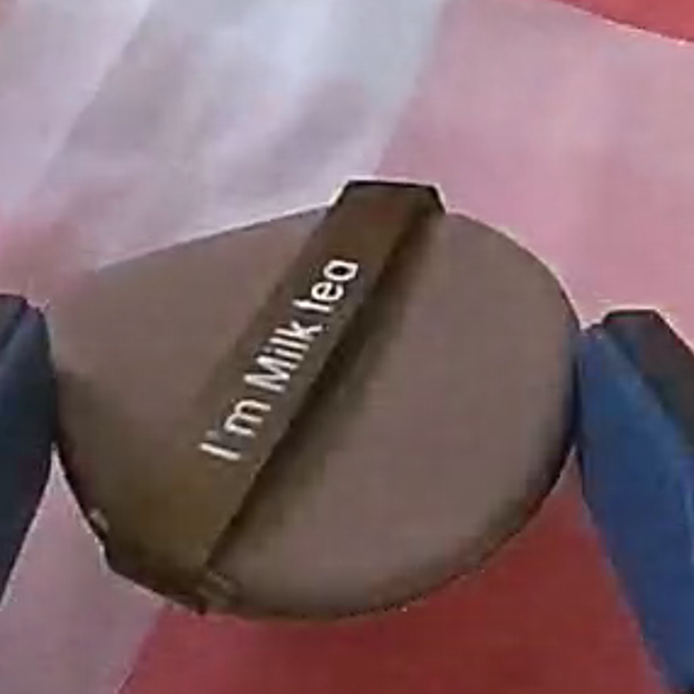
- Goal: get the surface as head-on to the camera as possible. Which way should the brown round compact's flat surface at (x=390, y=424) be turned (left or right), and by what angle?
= 0 degrees.
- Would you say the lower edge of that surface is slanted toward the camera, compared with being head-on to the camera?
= Yes.
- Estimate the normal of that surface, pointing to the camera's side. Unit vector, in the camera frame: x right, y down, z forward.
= [-0.02, -0.52, -0.86]
